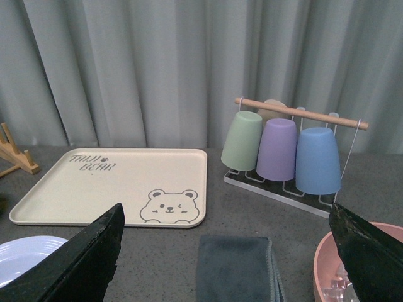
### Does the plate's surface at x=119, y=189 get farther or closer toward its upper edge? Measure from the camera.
farther

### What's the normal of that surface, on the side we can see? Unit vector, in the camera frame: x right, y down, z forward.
(-0.02, -0.87, -0.49)

